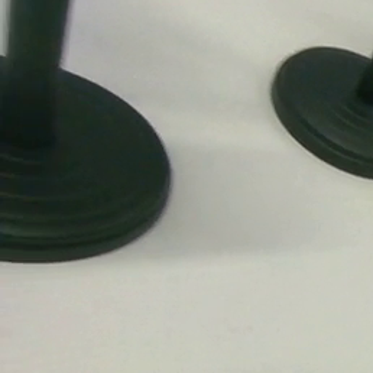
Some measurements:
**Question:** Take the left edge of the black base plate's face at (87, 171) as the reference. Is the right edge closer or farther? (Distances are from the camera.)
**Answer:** Farther

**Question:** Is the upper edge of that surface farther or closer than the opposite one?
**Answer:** Farther

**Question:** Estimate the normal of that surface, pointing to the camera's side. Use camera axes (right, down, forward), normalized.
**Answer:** (0.25, -0.58, -0.78)

